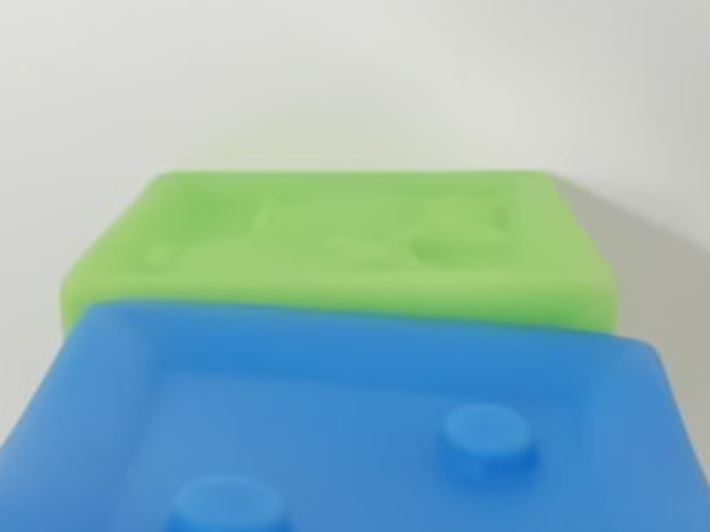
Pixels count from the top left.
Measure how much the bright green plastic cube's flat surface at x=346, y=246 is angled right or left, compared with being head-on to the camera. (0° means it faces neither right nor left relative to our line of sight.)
0°

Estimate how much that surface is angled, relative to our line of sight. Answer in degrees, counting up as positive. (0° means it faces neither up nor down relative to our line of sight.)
73

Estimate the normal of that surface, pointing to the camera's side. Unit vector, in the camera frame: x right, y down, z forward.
[0.00, -0.95, -0.31]

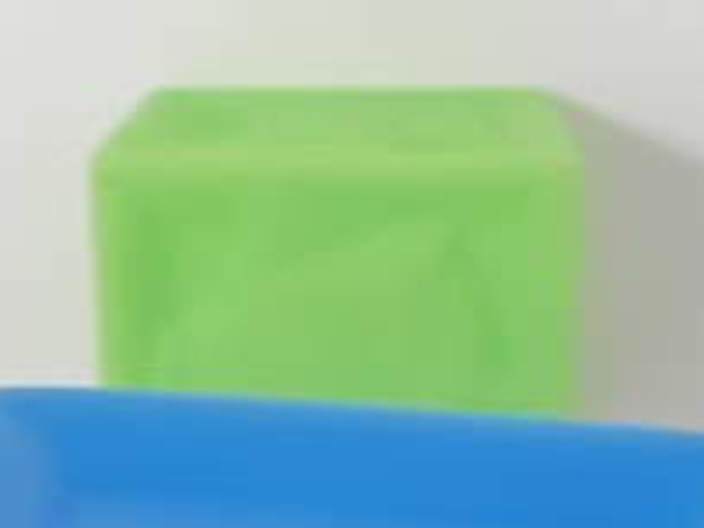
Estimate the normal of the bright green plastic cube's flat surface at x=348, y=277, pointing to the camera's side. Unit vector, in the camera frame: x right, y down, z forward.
[-0.02, 0.22, -0.97]

